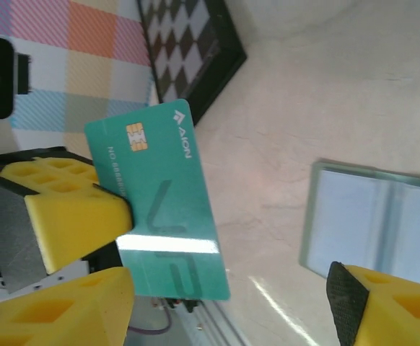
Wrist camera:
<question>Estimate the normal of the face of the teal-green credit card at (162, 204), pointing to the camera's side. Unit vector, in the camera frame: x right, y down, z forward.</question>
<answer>x=-0.40, y=0.25, z=-0.88</answer>
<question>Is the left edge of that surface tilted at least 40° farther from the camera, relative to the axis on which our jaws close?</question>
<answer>No</answer>
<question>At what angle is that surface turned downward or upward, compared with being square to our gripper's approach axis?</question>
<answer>11° upward</answer>
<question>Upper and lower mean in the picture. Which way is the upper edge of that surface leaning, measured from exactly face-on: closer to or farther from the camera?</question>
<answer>Closer to the camera</answer>
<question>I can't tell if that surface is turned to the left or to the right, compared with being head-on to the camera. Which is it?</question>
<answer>To the left</answer>
